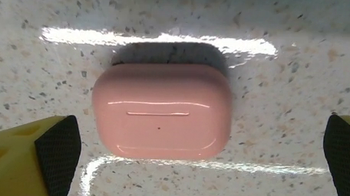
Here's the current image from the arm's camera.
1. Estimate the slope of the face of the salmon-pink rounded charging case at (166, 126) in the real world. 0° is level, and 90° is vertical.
2 deg.
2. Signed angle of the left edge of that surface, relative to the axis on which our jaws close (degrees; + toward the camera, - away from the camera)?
-1
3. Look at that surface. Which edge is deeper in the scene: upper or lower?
The lower edge.
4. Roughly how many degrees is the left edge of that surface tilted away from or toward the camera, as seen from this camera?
8 deg away from the camera.
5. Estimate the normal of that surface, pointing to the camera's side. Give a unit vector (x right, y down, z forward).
[-0.08, 0.58, -0.81]
